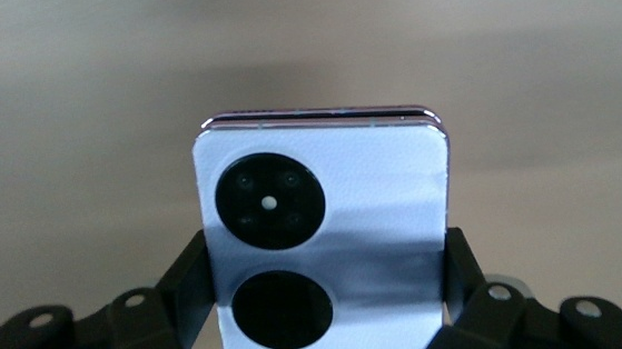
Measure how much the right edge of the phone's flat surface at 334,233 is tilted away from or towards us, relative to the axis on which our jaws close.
Away by 1 degree.
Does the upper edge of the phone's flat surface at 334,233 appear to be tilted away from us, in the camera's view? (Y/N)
N
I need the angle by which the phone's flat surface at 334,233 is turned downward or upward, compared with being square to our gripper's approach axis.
Down by 9 degrees.
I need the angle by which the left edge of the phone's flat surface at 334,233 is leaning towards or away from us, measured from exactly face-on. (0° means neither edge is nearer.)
Away by 1 degree.
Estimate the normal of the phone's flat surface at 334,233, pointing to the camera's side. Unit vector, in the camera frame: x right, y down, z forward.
(-0.07, 0.47, -0.88)
